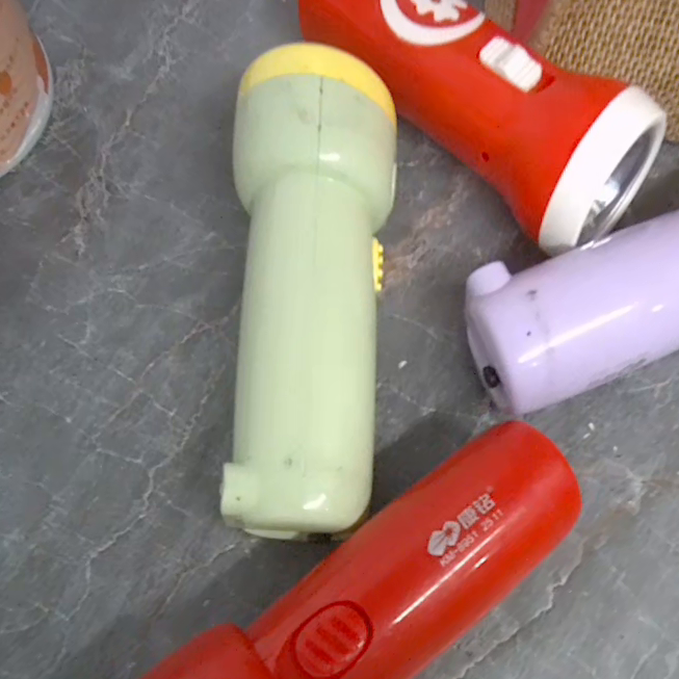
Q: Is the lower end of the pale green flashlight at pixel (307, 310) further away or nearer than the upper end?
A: Nearer.
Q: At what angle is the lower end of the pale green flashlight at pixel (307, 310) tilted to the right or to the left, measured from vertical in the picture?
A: 2° to the left.
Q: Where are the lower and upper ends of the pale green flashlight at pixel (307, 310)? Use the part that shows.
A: (299, 540) and (317, 44)
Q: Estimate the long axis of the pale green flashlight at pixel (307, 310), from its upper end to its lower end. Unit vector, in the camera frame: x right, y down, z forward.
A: (-0.05, 0.93, -0.36)
